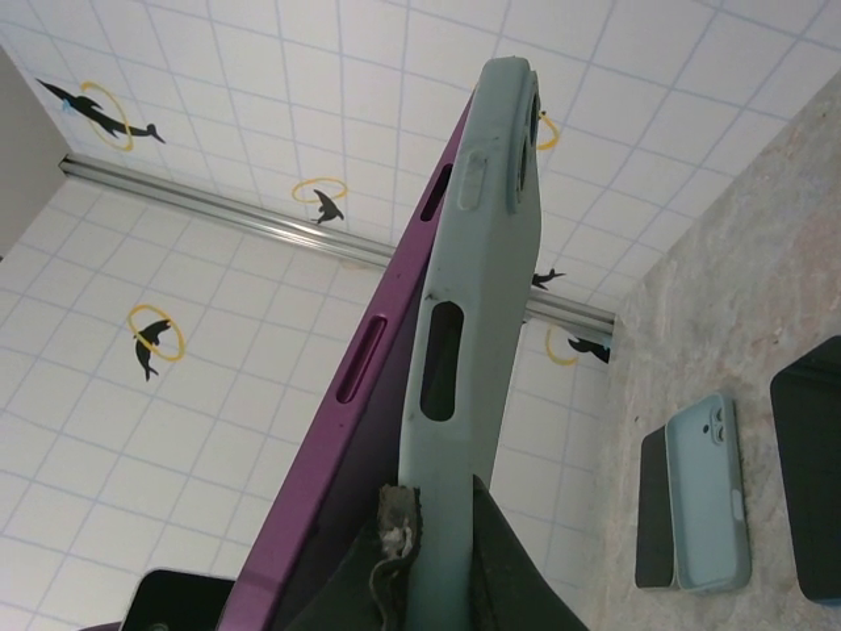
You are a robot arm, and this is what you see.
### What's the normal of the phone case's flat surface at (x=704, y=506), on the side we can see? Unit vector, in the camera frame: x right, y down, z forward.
x=-0.96, y=-0.29, z=0.01

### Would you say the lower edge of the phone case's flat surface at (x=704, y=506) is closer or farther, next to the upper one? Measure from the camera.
Closer.

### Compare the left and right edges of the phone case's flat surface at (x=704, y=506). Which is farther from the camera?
Left.

